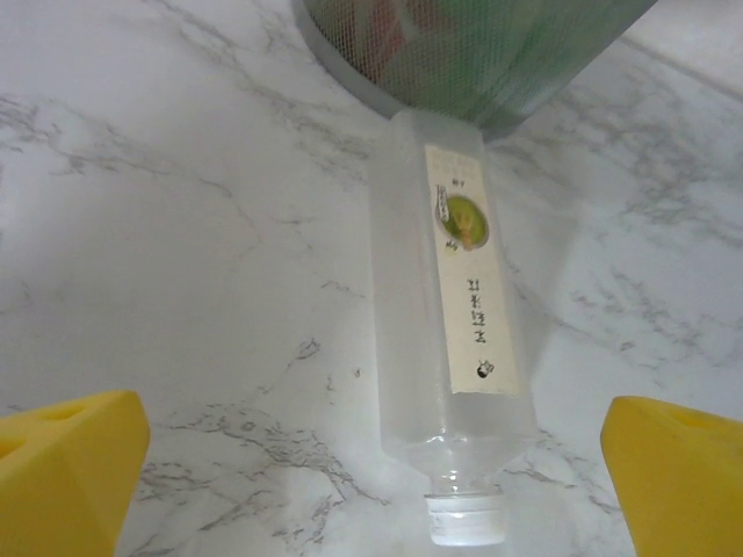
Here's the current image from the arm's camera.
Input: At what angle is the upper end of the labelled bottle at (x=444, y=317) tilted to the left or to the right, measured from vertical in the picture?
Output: To the left by 6 degrees.
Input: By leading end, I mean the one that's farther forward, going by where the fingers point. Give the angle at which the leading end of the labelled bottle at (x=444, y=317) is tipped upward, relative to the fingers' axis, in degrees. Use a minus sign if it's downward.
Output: 38
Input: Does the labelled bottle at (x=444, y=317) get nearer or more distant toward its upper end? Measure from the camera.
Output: More distant.
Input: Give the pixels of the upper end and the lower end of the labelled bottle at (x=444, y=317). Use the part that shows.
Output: (x=423, y=107) and (x=467, y=545)
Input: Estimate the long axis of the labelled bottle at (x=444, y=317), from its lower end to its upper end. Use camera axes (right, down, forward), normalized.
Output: [-0.04, -0.93, 0.38]
